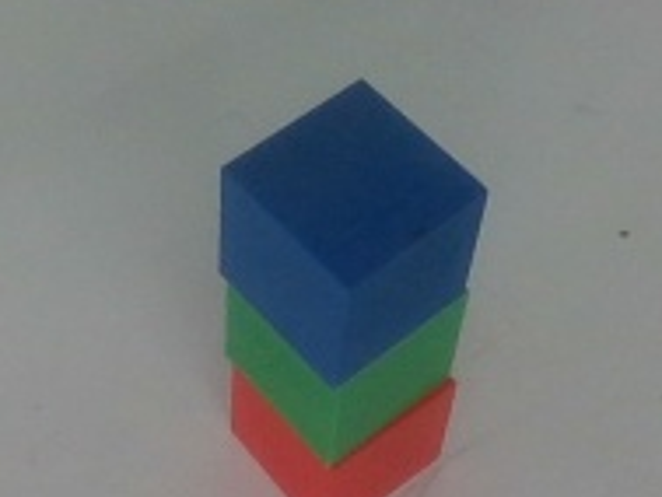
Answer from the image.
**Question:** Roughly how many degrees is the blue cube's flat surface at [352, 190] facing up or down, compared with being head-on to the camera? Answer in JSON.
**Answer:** {"direction": "up", "degrees": 34}

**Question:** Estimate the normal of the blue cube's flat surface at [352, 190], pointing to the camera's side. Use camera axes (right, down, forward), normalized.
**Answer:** (0.04, -0.52, -0.85)

